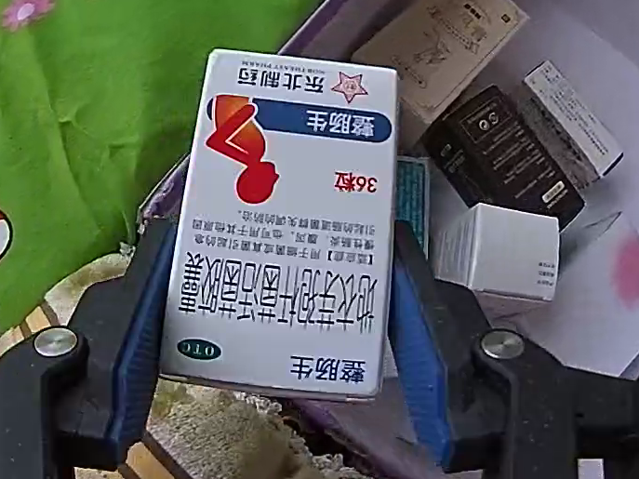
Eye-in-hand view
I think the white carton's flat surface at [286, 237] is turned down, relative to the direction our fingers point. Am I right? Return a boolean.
False

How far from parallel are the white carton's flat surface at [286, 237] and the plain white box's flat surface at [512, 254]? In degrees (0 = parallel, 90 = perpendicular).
5°

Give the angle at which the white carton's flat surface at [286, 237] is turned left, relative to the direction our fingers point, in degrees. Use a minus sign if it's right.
-2

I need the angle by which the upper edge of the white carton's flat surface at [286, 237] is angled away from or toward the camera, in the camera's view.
9° away from the camera

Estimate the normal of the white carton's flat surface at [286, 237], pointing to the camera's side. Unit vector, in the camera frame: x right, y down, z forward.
x=0.12, y=-0.15, z=-0.98

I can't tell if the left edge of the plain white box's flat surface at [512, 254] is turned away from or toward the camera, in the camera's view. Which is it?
Toward the camera

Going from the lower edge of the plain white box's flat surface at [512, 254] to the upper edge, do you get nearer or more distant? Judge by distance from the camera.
More distant

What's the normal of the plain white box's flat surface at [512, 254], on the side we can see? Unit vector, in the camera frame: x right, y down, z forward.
x=0.10, y=-0.23, z=-0.97

